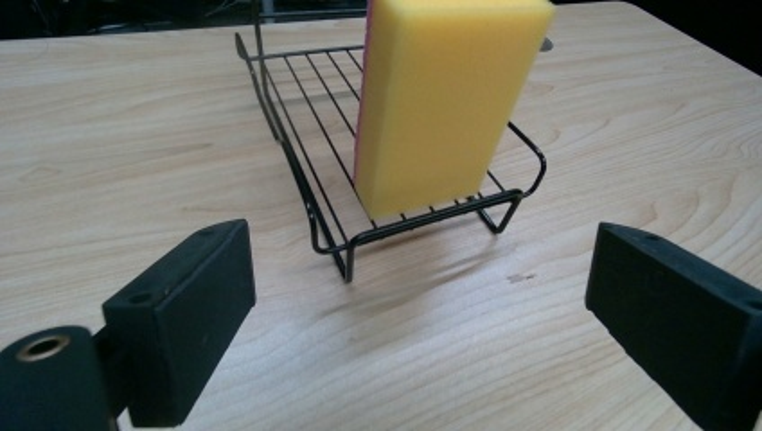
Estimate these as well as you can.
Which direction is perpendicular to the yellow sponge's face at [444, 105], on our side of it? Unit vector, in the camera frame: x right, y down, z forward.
(0.30, 0.74, -0.60)
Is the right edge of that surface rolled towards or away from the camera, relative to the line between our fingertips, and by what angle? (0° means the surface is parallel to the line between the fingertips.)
18 degrees away from the camera.
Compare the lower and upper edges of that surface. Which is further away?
The lower edge.
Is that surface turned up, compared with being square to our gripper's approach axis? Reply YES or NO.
NO
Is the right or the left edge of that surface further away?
The right edge.
